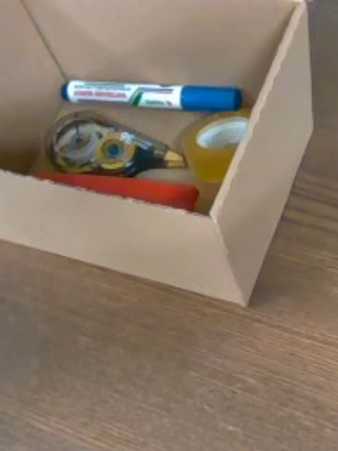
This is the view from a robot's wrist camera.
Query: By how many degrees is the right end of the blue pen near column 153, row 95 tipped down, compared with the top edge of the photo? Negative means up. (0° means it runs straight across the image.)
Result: 3
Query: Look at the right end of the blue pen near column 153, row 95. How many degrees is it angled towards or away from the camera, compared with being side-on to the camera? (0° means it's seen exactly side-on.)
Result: 31 deg towards
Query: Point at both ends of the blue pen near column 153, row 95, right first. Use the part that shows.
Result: column 241, row 101 and column 61, row 90
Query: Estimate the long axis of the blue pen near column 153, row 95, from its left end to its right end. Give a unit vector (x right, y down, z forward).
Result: (0.87, 0.12, -0.47)
